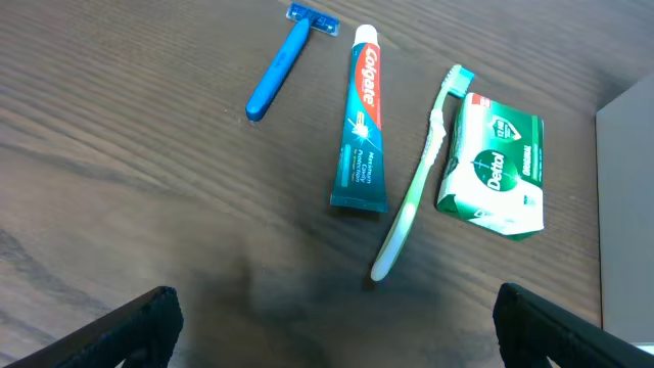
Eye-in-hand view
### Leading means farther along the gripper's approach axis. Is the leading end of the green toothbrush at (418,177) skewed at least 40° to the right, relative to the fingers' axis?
no

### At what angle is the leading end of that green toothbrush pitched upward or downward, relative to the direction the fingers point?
up by 32°

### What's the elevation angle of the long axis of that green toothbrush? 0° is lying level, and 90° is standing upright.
1°

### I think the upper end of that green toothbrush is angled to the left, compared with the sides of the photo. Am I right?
no

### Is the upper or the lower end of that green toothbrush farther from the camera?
upper

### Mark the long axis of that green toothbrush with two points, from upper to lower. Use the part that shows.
(456,64) and (382,284)

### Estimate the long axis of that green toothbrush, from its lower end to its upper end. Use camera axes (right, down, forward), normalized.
[0.39, -0.78, 0.49]

